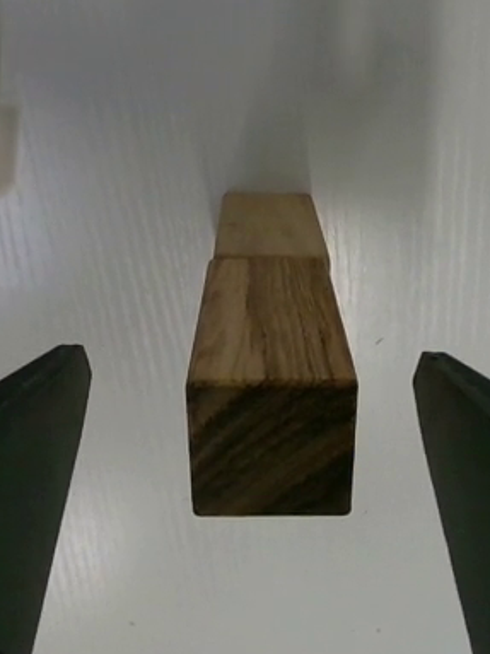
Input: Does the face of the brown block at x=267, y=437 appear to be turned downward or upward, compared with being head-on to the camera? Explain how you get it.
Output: Normal (right, down, forward): (-0.01, 0.43, -0.90)
Result: Down
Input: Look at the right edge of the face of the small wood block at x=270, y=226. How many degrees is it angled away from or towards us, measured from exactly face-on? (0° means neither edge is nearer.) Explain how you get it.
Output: Normal (right, down, forward): (0.01, -0.90, -0.44)
Result: Away by 4 degrees
